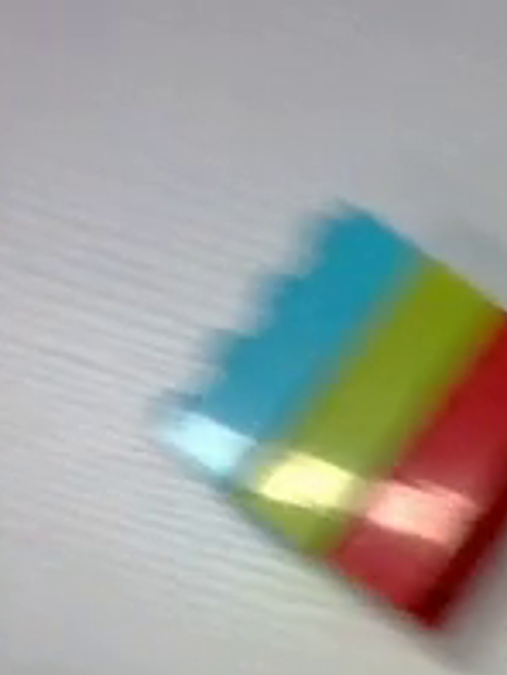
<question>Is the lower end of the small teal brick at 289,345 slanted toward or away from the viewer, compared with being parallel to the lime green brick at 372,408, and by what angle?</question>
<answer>toward the viewer by 1 deg</answer>
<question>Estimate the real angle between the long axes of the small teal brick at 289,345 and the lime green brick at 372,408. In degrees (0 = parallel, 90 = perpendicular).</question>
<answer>2 deg</answer>
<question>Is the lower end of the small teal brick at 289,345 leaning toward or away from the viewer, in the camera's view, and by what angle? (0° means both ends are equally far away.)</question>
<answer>toward the viewer by 8 deg</answer>
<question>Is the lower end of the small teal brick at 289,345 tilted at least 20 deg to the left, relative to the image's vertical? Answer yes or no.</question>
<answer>yes</answer>
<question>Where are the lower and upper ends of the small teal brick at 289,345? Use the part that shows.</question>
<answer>194,466 and 384,223</answer>
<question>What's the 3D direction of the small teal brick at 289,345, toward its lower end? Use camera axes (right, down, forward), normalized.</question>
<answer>(-0.62, 0.78, -0.13)</answer>
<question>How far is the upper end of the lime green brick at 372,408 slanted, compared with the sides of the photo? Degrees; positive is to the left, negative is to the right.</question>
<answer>-39</answer>
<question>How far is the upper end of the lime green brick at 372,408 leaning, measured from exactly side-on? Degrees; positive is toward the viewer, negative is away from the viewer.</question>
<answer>-7</answer>
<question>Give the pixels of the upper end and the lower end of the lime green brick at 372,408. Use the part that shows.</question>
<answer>473,286 and 271,531</answer>
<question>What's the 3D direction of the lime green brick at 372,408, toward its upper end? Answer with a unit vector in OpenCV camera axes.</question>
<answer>(0.64, -0.76, 0.11)</answer>
